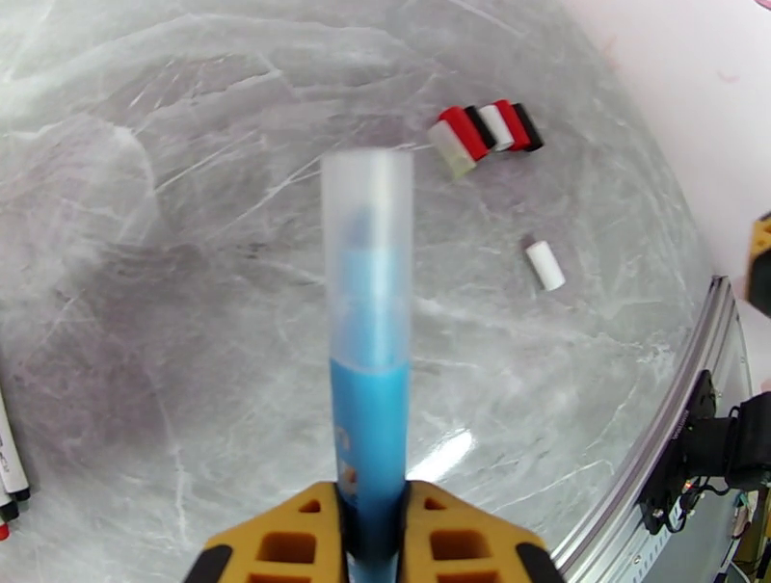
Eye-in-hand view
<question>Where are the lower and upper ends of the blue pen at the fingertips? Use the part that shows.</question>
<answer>(372, 582) and (368, 148)</answer>
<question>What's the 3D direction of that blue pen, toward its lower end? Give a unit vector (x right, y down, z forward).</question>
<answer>x=0.00, y=0.97, z=0.23</answer>
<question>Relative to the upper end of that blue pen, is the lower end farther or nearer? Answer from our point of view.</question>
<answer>farther</answer>
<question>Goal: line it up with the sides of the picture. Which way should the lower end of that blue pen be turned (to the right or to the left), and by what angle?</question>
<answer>0°</answer>
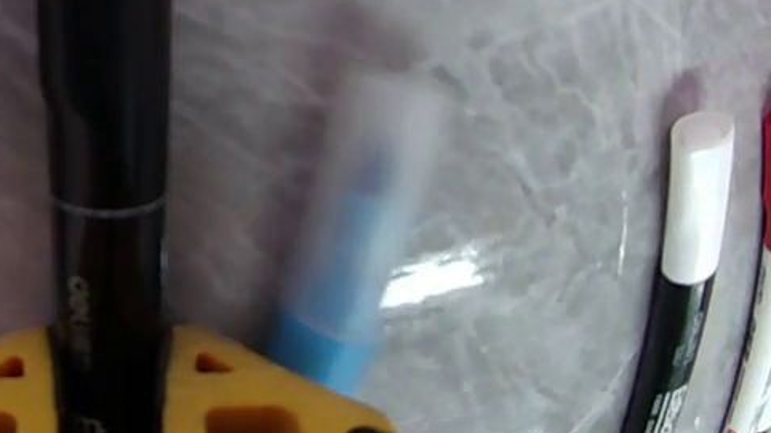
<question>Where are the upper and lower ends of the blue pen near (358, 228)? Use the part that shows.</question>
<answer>(397, 68) and (307, 383)</answer>
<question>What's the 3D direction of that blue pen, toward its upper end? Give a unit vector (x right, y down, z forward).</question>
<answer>x=0.24, y=-0.92, z=-0.30</answer>
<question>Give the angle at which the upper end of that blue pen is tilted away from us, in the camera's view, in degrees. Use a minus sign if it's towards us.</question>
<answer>-20</answer>
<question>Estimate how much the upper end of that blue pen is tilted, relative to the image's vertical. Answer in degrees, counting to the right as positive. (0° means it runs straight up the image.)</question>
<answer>16</answer>
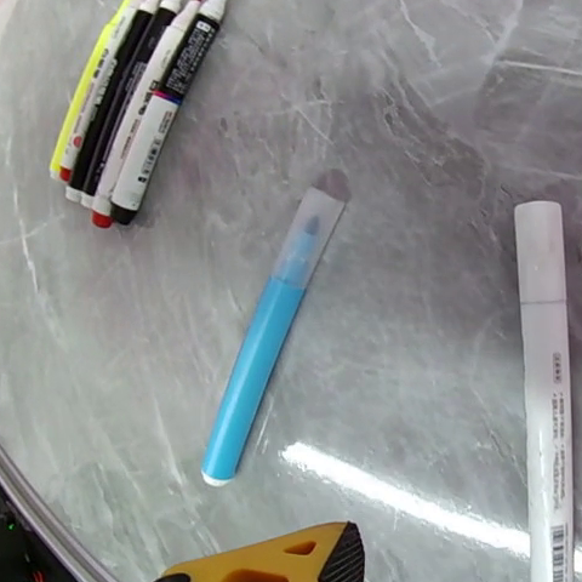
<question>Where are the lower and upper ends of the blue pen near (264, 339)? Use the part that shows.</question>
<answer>(215, 486) and (327, 194)</answer>
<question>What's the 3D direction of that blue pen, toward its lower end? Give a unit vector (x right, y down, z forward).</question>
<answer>x=-0.39, y=0.89, z=0.25</answer>
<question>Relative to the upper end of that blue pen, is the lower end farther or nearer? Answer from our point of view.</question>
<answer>farther</answer>
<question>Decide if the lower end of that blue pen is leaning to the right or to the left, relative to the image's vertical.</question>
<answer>left</answer>
